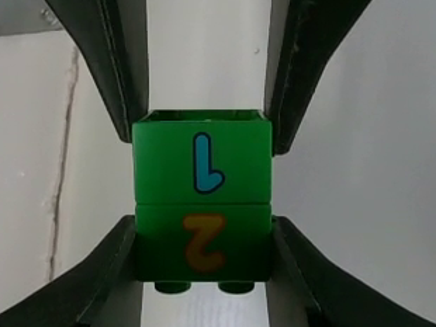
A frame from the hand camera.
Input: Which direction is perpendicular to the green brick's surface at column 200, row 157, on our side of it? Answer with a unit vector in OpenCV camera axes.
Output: [-0.03, 0.15, -0.99]
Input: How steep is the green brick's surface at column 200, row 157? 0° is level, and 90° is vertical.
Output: 26°
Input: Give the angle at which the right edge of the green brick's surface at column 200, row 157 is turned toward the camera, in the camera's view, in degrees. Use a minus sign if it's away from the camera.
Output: 4
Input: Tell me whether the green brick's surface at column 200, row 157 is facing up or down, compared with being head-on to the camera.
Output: Down
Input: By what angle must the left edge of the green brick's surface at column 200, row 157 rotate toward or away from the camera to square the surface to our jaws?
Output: Turn it 3° toward the camera
